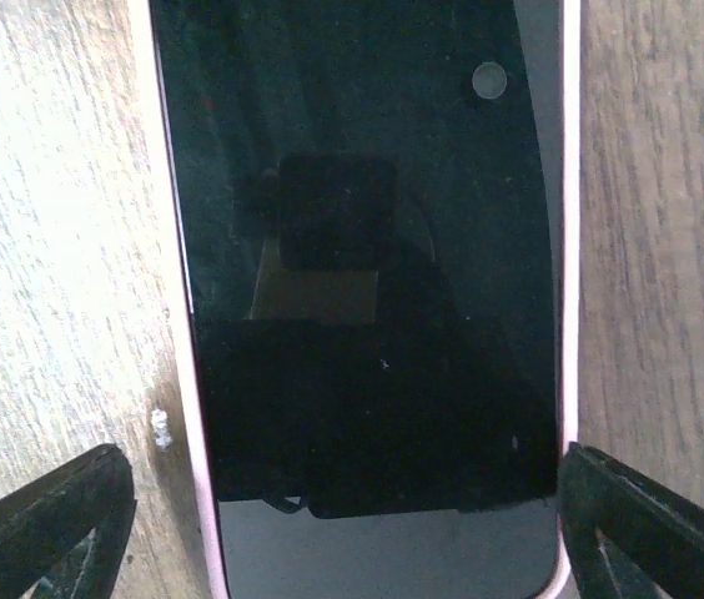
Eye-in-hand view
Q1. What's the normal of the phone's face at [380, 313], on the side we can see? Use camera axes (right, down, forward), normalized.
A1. (0.07, 0.18, -0.98)

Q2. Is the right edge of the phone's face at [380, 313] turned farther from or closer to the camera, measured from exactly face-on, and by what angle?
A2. Farther from the camera by 8 degrees.

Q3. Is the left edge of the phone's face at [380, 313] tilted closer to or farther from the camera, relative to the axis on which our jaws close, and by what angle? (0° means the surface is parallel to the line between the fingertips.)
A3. Closer to the camera by 3 degrees.

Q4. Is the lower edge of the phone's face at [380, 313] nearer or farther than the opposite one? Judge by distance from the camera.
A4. Farther.

